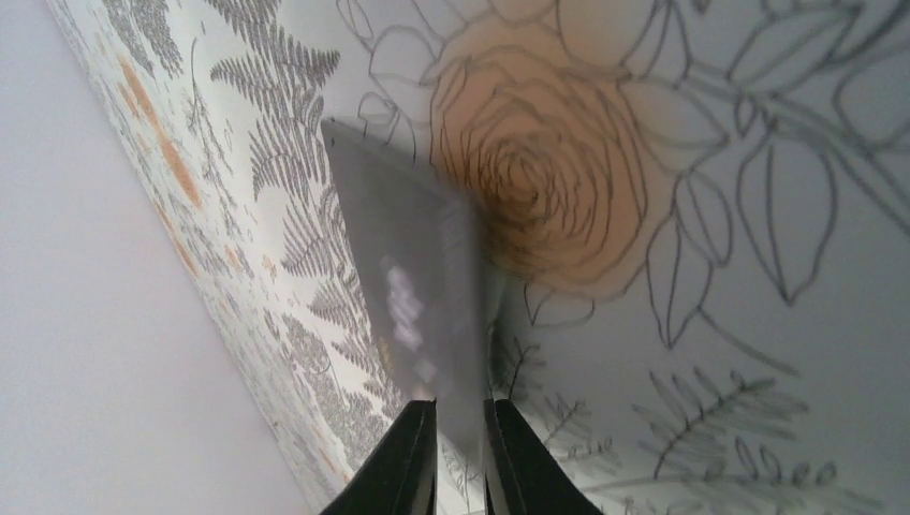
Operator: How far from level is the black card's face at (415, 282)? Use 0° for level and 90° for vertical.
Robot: 2 degrees
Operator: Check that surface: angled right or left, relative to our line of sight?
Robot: left
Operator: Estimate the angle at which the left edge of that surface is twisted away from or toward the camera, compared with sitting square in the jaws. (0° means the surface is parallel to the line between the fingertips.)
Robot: away by 45 degrees
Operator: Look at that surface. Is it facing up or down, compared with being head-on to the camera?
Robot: down
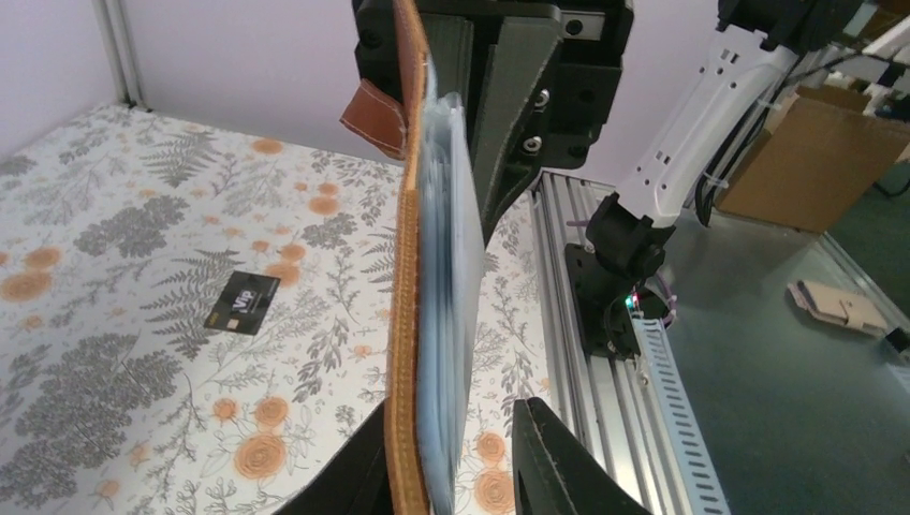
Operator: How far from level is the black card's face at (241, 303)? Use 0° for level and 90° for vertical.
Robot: 0 degrees
